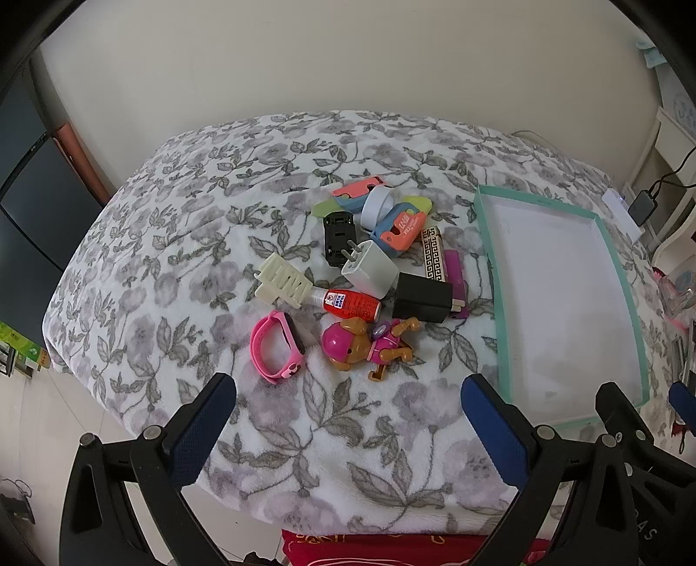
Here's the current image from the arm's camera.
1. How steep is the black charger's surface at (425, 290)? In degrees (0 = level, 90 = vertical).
6 degrees
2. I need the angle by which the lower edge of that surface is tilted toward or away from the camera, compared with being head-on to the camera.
toward by 27 degrees
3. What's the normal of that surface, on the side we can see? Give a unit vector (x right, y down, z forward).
(0.00, -0.46, -0.89)
